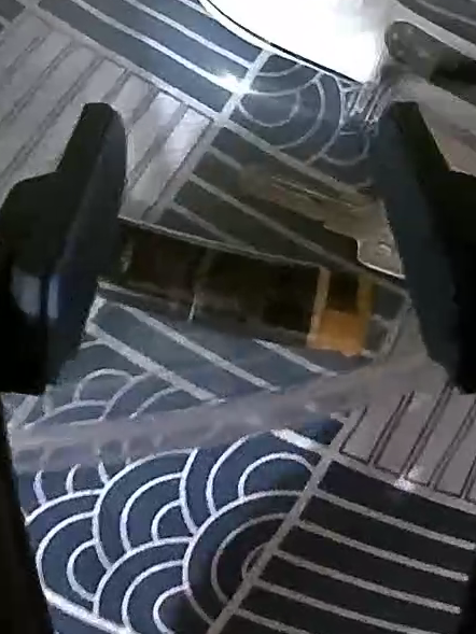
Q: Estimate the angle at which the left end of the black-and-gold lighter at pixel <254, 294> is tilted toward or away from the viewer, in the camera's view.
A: toward the viewer by 6 degrees
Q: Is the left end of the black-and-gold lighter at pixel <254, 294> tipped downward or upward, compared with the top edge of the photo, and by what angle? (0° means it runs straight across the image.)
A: upward by 15 degrees
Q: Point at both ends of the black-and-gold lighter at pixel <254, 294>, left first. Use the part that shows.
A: <111, 250> and <399, 327>
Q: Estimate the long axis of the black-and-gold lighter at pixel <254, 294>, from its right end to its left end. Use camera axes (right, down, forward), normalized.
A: [-0.96, -0.27, -0.09]
